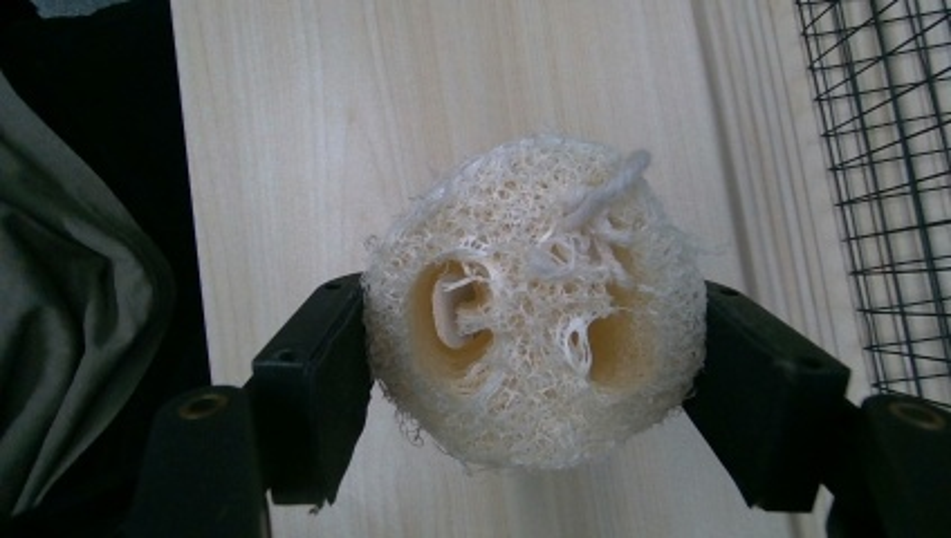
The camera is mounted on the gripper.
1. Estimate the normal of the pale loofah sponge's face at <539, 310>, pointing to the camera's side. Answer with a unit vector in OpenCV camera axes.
x=-0.02, y=0.13, z=-0.99
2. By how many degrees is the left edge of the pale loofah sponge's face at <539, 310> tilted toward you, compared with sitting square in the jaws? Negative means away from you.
-1
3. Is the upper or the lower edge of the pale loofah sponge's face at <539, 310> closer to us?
the upper edge
